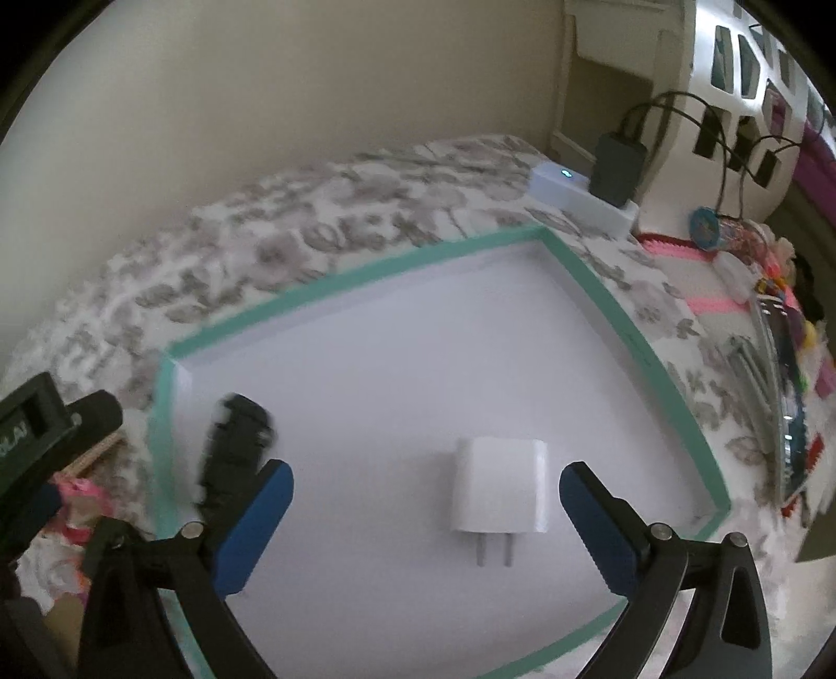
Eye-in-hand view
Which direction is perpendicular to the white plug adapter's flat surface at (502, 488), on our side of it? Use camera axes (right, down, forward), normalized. (-0.02, -0.56, -0.83)
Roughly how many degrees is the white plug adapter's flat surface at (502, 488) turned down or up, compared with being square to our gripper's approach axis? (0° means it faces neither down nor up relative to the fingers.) up by 44 degrees
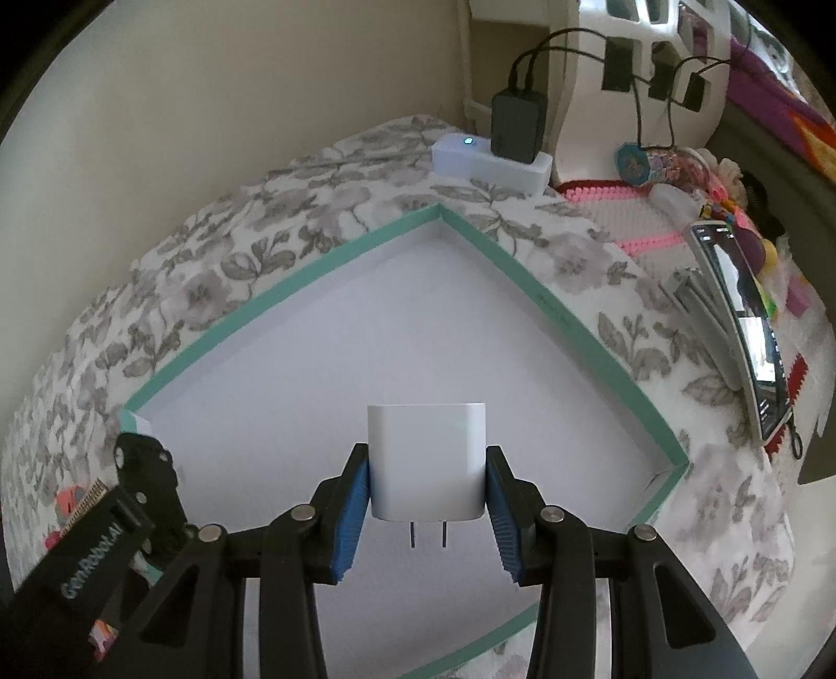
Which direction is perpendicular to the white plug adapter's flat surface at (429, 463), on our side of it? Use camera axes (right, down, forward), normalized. (0.03, -0.25, -0.97)
